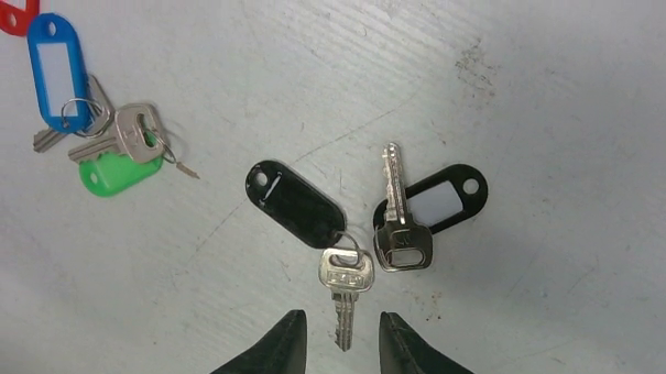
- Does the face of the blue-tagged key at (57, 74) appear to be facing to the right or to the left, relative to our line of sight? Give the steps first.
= Normal (right, down, forward): [-0.18, 0.11, -0.98]
Result: Left
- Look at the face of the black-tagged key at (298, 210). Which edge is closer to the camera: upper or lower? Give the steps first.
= Normal (right, down, forward): [-0.24, 0.19, -0.95]
Result: Upper
